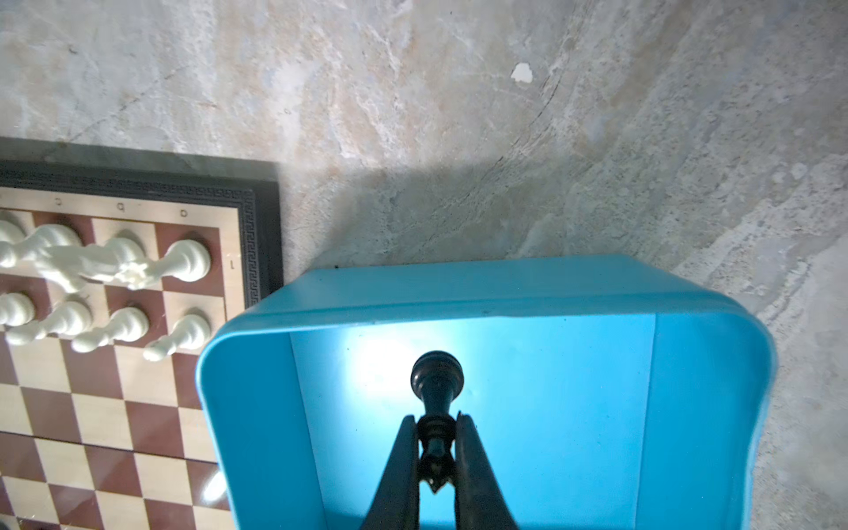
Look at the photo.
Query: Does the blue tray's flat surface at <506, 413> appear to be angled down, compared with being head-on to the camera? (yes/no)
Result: yes
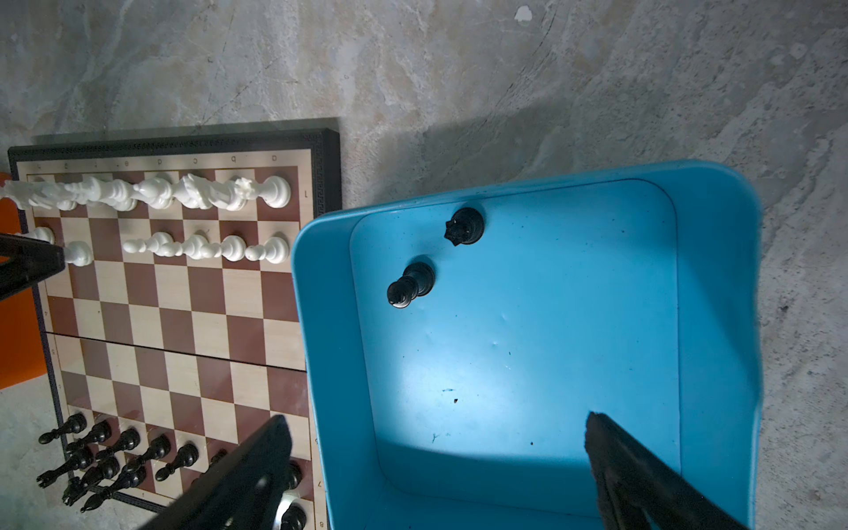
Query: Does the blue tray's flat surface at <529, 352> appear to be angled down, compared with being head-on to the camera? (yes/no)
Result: yes
